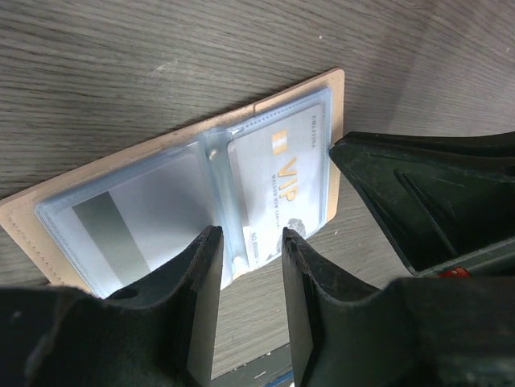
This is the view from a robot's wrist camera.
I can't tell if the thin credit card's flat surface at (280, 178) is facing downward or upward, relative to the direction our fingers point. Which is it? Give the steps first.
Normal (right, down, forward): x=0.57, y=0.44, z=-0.69
Fingers: x=-0.01, y=-0.77, z=0.64
Result: Upward.
